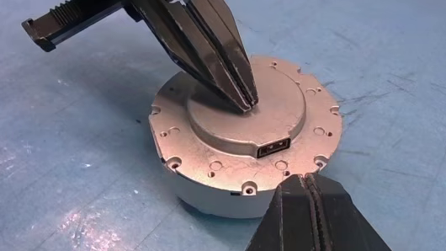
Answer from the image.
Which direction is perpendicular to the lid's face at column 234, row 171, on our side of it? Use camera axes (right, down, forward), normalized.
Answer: x=-0.03, y=-0.66, z=-0.75
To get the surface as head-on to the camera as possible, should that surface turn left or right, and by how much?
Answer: 0°
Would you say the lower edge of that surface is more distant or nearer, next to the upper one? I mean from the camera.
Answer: nearer
